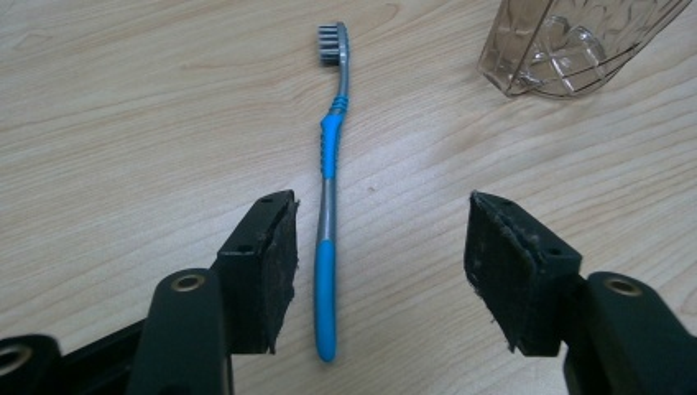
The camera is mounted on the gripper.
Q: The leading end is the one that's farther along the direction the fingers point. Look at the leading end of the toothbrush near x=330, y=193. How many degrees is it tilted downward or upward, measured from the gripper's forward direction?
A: 49 degrees upward
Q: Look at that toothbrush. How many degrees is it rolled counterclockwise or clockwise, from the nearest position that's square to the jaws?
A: 4 degrees clockwise
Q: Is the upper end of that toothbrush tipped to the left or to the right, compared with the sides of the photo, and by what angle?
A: 5 degrees to the right
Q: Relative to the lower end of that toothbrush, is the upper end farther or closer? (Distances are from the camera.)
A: farther
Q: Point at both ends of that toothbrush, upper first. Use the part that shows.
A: x=344, y=23 and x=317, y=361
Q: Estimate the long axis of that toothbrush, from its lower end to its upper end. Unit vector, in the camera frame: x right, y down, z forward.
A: [0.05, -0.91, 0.40]
